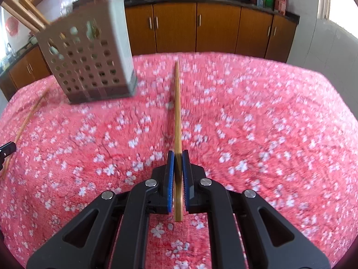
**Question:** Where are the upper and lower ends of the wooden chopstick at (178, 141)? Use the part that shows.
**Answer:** (177, 61) and (179, 221)

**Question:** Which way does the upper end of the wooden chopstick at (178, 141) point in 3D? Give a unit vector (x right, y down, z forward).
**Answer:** x=-0.01, y=-0.80, z=0.60

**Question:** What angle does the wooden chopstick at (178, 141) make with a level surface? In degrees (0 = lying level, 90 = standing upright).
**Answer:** 2 degrees

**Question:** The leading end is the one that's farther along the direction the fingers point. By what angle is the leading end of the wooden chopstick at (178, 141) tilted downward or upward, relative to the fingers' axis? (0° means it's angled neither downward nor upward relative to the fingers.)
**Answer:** Up by 32 degrees

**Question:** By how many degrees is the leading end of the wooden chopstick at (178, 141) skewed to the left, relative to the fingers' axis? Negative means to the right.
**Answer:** 1

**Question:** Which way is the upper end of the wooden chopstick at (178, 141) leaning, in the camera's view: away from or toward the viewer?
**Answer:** Away

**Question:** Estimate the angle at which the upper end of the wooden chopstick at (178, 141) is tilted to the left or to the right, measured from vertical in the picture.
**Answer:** Left by 1 degree

